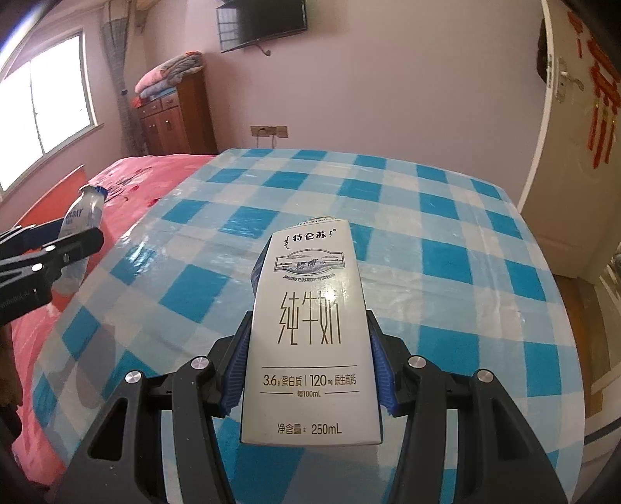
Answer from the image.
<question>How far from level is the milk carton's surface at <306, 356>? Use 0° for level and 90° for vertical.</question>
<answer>3 degrees.</answer>
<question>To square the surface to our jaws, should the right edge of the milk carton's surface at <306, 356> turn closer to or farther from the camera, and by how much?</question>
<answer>Turn it farther from the camera by 4 degrees.</answer>
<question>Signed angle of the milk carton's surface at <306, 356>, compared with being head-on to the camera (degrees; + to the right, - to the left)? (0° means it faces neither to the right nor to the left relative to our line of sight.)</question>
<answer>-6</answer>
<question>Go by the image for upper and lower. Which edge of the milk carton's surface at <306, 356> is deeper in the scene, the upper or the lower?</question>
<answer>Upper.</answer>
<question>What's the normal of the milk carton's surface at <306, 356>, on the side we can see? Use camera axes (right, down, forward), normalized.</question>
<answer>[-0.08, -0.73, -0.68]</answer>
